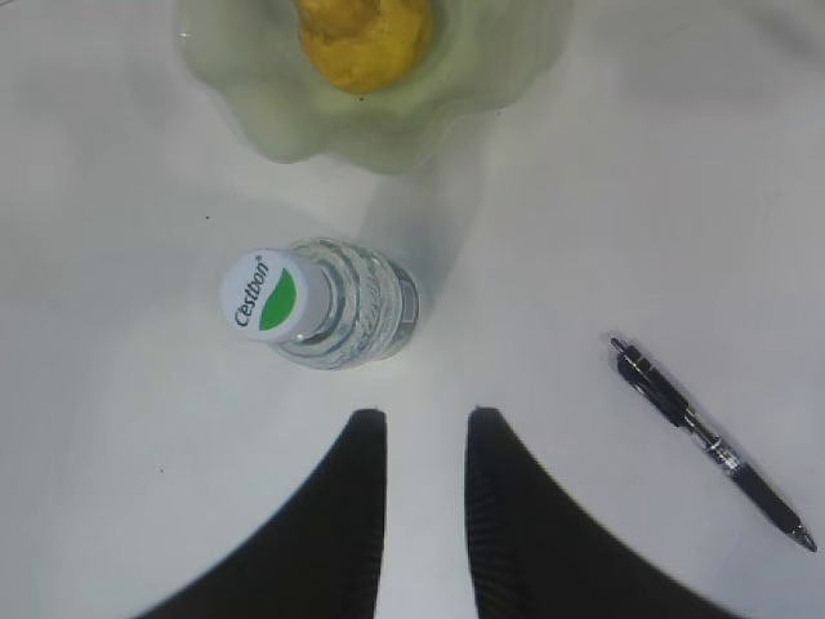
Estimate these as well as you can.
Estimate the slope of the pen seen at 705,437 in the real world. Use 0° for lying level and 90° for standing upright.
1 degree
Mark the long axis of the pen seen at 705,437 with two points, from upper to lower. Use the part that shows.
609,341 and 816,550
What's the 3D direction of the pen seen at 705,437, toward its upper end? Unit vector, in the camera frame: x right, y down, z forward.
x=-0.68, y=-0.72, z=0.13
